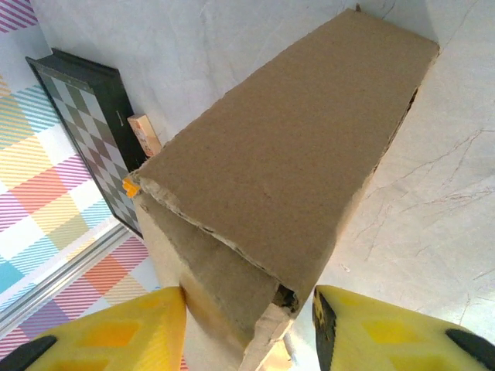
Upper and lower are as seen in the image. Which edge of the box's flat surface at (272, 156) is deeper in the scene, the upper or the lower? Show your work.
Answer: Normal (right, down, forward): (0.21, -0.55, -0.81)
Result: upper
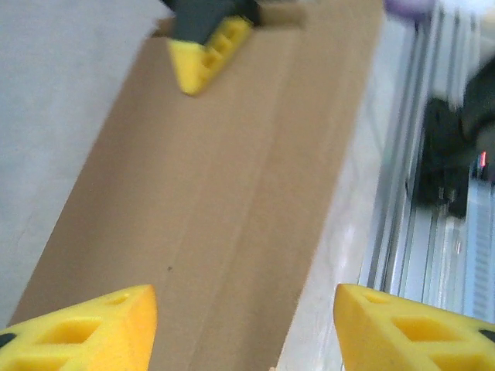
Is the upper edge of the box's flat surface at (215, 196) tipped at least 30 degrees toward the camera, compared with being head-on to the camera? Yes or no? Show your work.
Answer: Normal (right, down, forward): (-0.44, -0.30, -0.85)
Result: no
